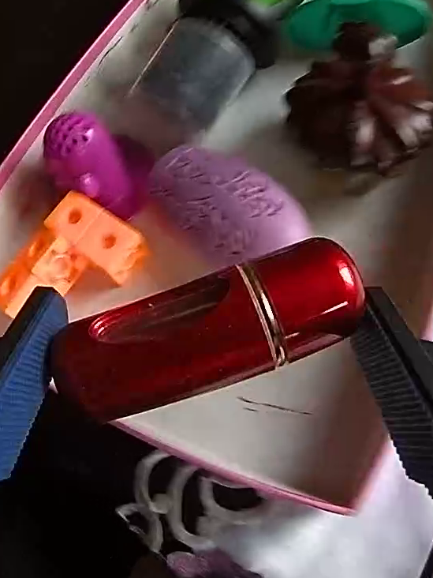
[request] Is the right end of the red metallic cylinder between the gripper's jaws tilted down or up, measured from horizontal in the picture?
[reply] up
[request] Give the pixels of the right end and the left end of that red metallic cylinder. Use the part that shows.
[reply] column 358, row 272 and column 56, row 386
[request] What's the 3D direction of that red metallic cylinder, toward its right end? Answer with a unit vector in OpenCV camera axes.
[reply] x=0.93, y=-0.36, z=0.04
